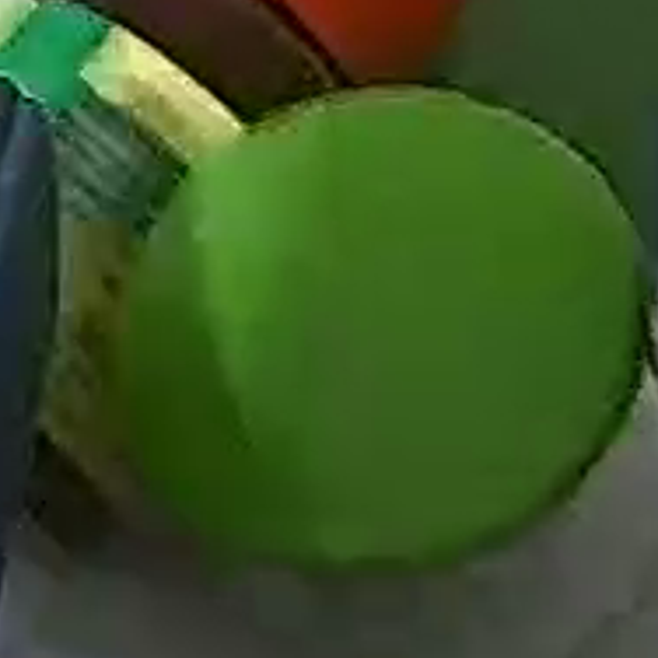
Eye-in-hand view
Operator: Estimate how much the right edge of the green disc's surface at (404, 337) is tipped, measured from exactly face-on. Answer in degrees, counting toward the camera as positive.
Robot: 6
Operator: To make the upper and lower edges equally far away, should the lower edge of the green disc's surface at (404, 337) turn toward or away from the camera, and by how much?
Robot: Turn it 17° away from the camera
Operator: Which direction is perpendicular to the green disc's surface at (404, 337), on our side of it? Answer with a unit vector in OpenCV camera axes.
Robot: x=-0.12, y=-0.30, z=-0.95
